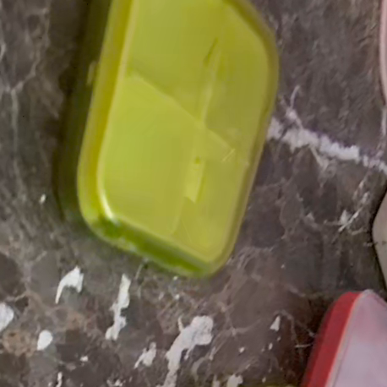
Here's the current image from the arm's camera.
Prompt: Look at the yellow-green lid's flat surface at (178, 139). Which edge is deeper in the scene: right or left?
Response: right

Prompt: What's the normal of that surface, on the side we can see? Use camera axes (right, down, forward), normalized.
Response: [0.74, -0.01, -0.67]

